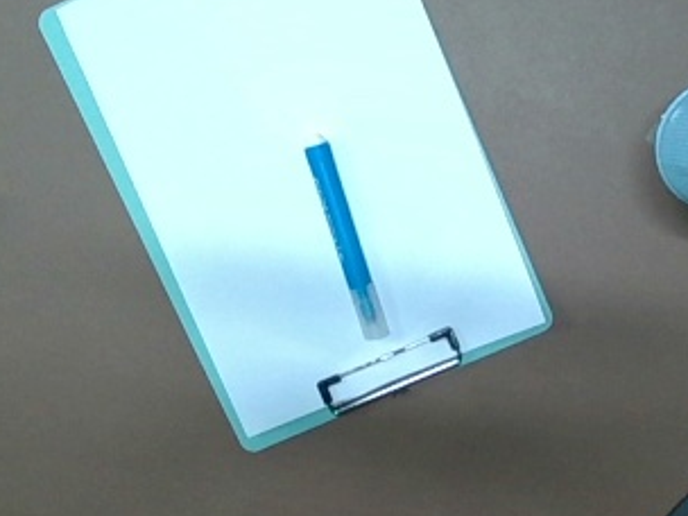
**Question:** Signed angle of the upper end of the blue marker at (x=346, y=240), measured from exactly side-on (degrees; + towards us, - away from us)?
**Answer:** 9

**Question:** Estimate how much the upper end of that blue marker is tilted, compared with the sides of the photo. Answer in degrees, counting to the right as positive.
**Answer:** -18

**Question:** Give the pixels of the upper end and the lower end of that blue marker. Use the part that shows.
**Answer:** (x=314, y=140) and (x=377, y=338)

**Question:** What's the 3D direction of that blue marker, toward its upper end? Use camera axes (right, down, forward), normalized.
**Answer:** (-0.30, -0.94, -0.16)

